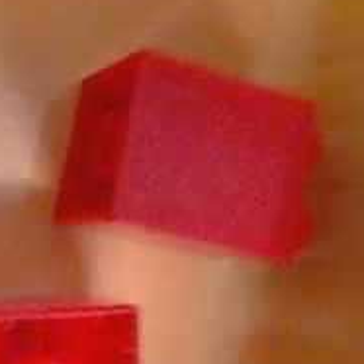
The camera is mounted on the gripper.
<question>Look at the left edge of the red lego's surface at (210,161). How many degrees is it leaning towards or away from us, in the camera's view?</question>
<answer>towards by 29 deg</answer>
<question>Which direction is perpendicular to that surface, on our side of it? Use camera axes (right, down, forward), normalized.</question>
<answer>(0.46, -0.04, -0.89)</answer>
